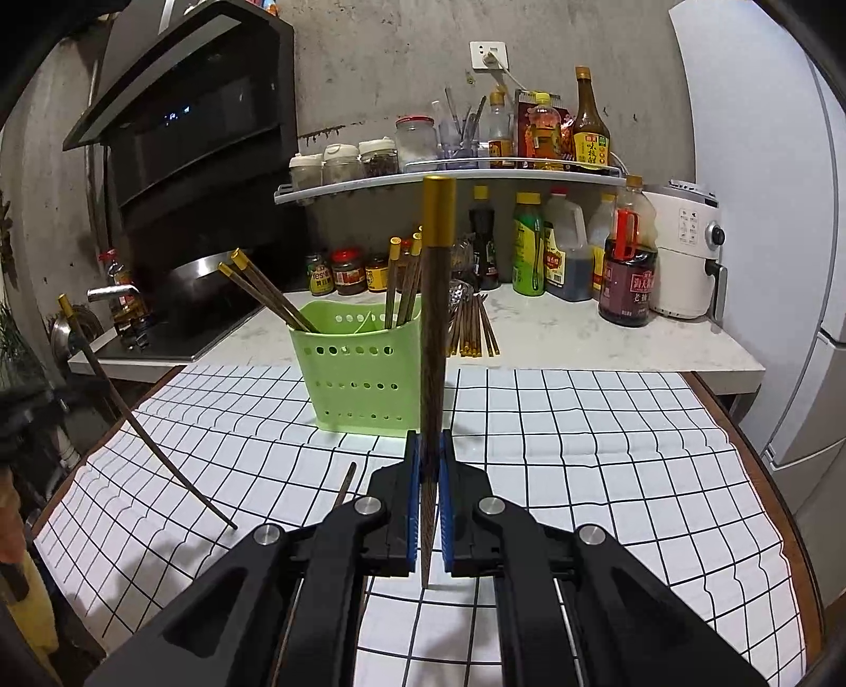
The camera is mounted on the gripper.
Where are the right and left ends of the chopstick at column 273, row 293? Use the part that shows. column 316, row 334 and column 232, row 252
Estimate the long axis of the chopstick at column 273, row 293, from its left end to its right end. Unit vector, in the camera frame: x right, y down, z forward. (0.27, 0.45, 0.85)
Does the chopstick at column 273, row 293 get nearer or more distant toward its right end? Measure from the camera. More distant
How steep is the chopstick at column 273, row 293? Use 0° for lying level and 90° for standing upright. 54 degrees
